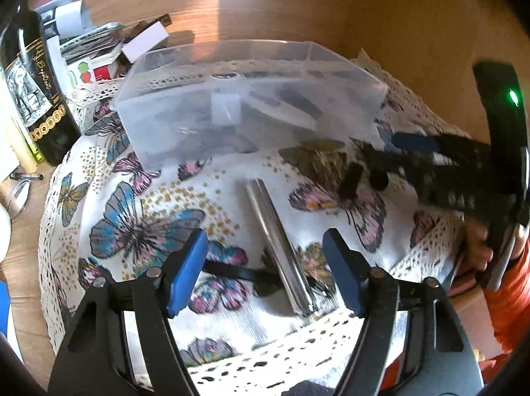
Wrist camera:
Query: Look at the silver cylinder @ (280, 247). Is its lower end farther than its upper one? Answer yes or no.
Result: No.
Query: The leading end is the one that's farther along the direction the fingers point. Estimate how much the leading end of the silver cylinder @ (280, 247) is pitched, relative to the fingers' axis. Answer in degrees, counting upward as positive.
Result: 34
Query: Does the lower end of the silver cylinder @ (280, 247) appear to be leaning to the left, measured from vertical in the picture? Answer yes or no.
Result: No.
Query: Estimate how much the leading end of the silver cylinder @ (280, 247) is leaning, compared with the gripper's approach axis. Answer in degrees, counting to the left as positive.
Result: 23
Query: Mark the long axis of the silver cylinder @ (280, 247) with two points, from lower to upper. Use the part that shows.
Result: (310, 314) and (252, 179)
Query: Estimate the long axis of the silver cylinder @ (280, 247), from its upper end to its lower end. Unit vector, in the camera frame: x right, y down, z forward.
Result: x=0.34, y=0.77, z=-0.54
